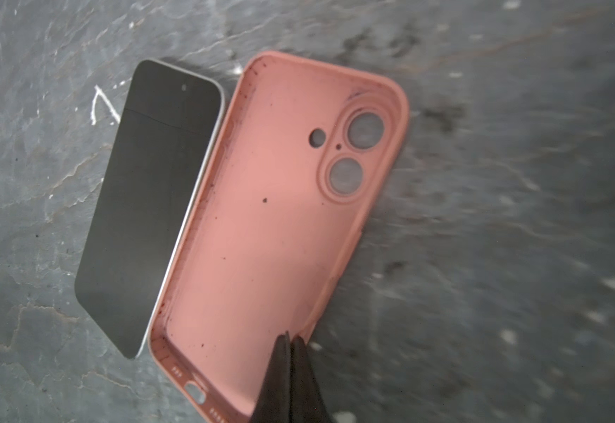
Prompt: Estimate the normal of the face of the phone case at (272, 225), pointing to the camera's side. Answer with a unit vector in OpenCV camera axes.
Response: [-0.31, -0.03, -0.95]

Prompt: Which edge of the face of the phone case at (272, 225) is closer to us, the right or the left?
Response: Right.

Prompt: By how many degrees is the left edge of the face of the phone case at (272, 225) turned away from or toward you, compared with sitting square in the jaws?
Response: 23° away.

